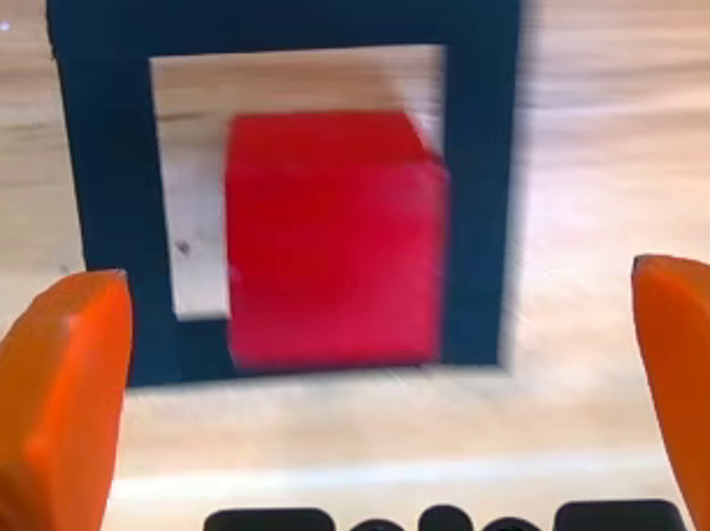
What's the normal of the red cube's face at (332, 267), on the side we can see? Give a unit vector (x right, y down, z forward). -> x=0.11, y=0.39, z=-0.91
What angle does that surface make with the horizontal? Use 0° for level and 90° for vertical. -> 1 degree.
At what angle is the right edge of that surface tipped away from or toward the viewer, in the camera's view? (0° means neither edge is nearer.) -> Away by 5 degrees.
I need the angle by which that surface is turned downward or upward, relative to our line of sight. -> Down by 23 degrees.
